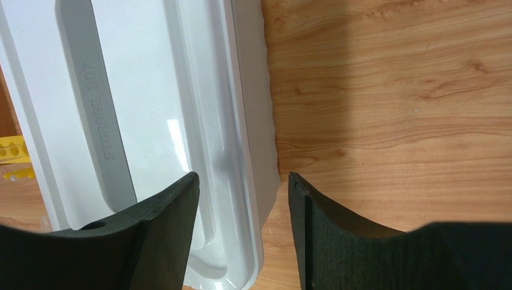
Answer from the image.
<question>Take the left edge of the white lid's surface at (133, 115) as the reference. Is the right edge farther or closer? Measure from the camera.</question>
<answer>Closer.</answer>
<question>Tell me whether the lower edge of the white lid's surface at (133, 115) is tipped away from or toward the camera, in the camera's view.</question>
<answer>Away from the camera.</answer>
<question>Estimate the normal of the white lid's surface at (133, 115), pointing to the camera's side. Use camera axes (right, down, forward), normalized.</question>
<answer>[-0.35, 0.24, -0.91]</answer>
